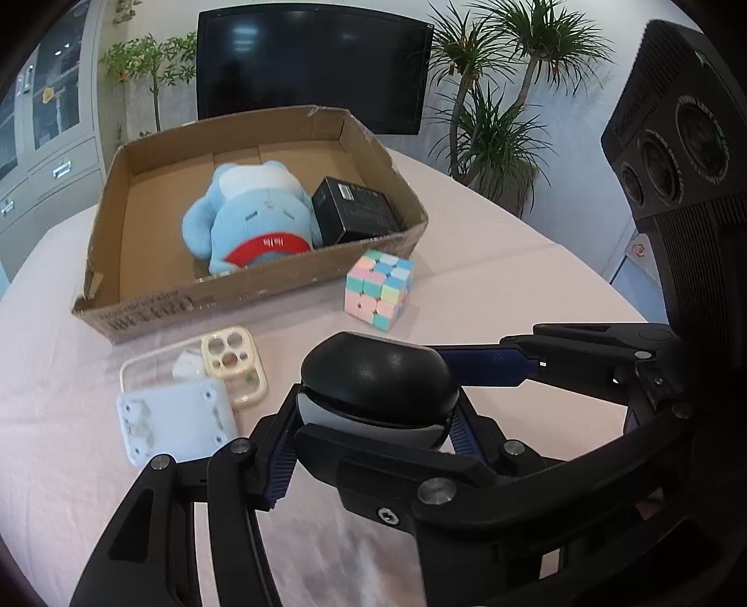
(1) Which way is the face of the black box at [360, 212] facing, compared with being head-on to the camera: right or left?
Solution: right
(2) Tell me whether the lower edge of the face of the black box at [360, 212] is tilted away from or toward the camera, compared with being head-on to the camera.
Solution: toward the camera
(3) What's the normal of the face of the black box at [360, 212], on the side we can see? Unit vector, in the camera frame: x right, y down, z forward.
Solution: x=0.53, y=-0.52, z=-0.67
